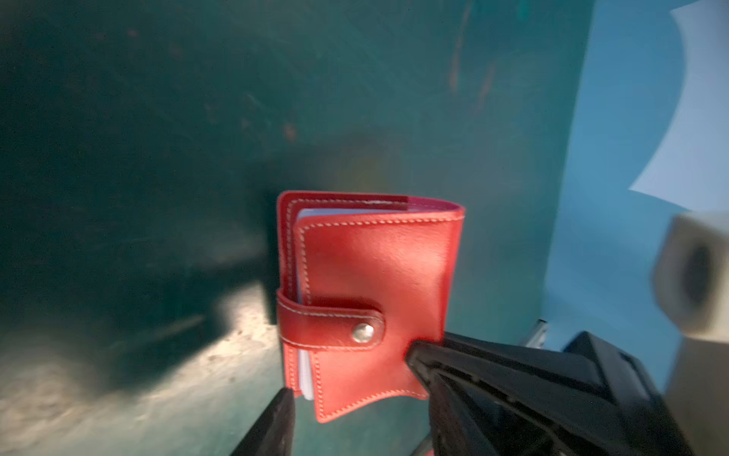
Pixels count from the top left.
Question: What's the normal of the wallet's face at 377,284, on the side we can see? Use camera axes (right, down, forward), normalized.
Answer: x=0.26, y=0.30, z=-0.92

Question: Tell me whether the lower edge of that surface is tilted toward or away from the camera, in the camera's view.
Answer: away

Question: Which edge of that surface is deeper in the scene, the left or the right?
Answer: right

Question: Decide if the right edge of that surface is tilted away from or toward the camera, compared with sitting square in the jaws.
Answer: away

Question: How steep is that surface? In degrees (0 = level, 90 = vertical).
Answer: 26 degrees

